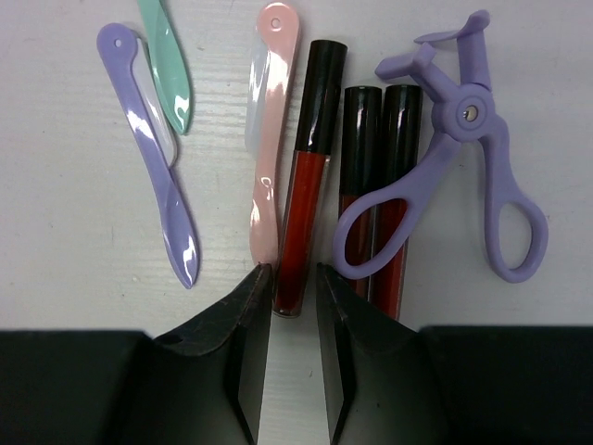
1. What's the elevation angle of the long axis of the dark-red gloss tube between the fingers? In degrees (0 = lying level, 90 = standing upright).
1 degree
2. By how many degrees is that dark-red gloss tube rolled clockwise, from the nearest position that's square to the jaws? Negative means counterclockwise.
12
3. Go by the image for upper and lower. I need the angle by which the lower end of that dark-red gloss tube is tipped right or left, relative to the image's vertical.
10 degrees left
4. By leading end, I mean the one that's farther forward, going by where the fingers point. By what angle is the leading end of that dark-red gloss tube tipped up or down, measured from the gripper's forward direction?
53 degrees up
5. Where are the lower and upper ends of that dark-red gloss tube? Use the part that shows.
284,316 and 331,40
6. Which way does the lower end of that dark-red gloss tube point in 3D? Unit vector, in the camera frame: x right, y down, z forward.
[-0.16, 0.97, 0.21]
